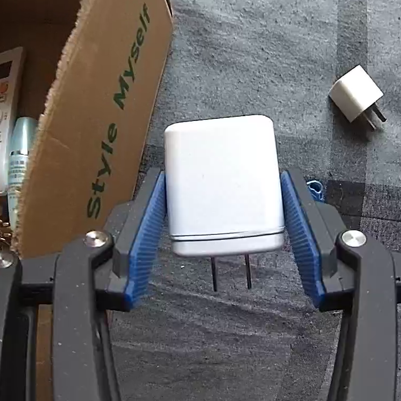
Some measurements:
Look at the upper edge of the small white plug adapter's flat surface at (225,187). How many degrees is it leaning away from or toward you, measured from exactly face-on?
6° away
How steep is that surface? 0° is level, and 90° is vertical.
2°
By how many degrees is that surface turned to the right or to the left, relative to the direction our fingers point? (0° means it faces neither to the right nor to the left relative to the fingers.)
6° left
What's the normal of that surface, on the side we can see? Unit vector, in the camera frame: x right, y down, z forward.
x=-0.15, y=-0.06, z=-0.99
